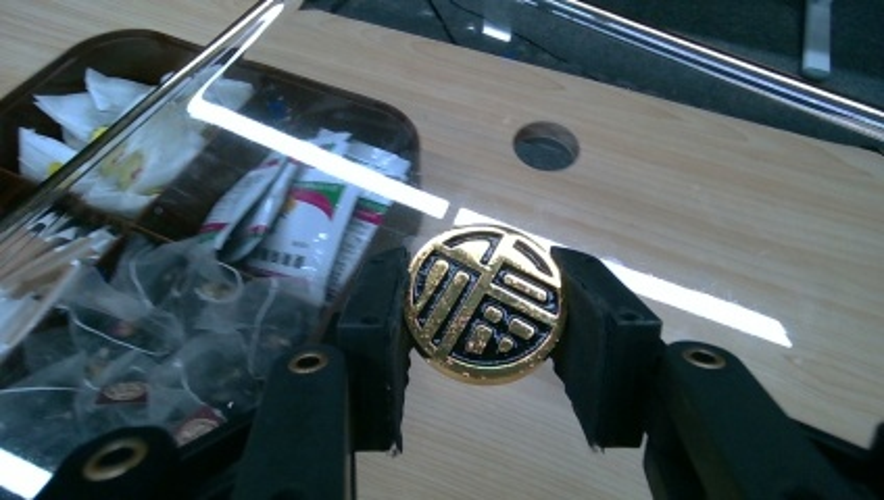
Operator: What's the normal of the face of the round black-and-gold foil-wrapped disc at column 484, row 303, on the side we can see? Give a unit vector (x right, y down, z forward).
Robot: (-0.04, -0.38, -0.92)
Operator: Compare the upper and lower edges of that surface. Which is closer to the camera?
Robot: lower
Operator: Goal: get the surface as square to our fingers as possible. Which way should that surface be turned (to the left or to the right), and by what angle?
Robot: turn it right by 4°
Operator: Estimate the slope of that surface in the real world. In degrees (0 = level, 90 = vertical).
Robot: 8°
